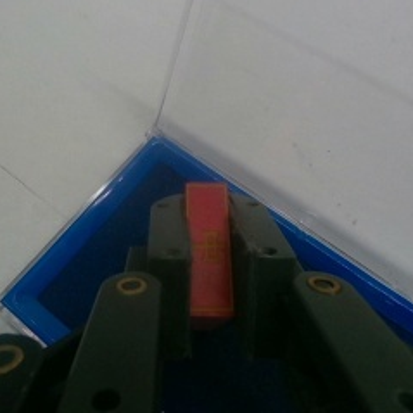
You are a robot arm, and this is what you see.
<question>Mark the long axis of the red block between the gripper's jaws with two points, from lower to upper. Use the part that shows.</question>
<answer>(217, 328) and (204, 182)</answer>
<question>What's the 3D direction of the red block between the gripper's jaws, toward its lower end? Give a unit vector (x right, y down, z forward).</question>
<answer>x=0.07, y=0.90, z=-0.44</answer>
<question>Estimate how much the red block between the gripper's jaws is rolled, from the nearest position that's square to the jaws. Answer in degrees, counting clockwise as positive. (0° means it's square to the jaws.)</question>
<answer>-3</answer>
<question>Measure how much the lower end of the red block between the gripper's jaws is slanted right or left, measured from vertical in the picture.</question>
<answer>5 degrees right.</answer>
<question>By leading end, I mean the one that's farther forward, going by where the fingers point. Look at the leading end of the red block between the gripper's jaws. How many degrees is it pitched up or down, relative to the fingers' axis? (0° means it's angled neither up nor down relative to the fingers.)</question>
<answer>46 degrees up.</answer>
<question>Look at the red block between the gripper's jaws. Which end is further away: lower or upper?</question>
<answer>Upper.</answer>
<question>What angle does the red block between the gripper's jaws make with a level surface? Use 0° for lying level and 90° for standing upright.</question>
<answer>4 degrees.</answer>
